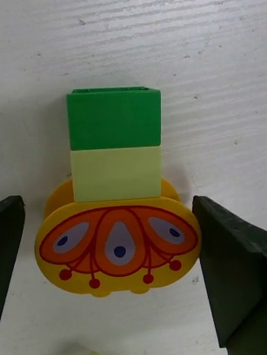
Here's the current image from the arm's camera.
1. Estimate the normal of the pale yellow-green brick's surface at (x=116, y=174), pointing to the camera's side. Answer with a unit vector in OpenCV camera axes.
(0.15, 0.29, -0.95)
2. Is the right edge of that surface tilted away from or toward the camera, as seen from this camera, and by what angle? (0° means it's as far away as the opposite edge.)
6° away.
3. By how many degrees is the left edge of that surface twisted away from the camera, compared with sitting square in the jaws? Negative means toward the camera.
-6
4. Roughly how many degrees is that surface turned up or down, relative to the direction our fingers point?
36° up.
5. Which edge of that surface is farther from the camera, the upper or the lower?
Lower.
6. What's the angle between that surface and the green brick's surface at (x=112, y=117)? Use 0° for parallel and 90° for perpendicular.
1°.
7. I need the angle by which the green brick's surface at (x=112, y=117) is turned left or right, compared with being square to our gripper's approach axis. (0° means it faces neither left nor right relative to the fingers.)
7° right.
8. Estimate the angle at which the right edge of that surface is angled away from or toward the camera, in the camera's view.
5° away.
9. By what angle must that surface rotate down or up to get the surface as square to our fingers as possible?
Turn it 37° down.
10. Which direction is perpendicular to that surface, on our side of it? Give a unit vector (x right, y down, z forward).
(0.14, 0.27, -0.95)
